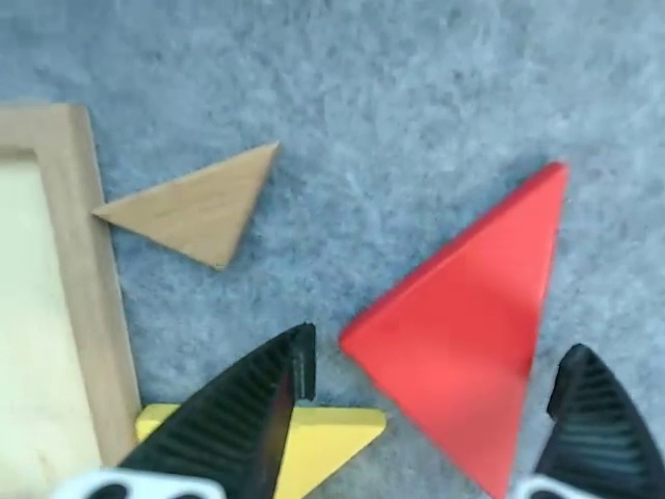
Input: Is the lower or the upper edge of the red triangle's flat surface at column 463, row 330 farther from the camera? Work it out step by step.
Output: Normal (right, down, forward): [-0.08, 0.28, -0.96]
Result: Lower.
